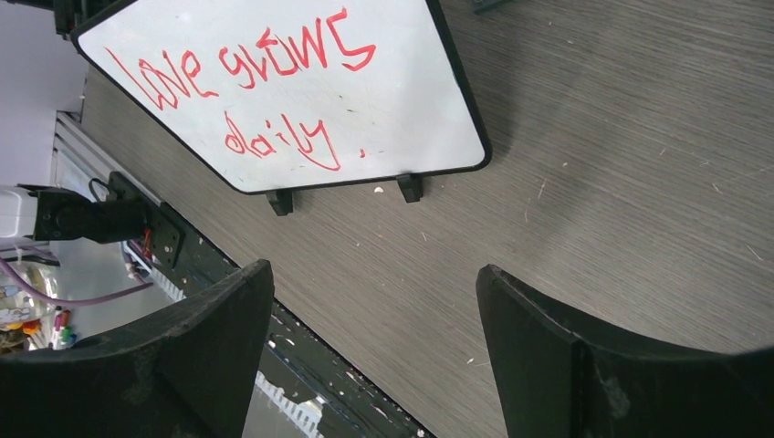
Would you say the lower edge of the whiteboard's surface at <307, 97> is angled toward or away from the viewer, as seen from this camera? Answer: Away
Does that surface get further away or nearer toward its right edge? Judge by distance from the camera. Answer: Nearer
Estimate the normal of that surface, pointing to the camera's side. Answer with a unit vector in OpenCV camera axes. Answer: (-0.26, 0.82, -0.52)
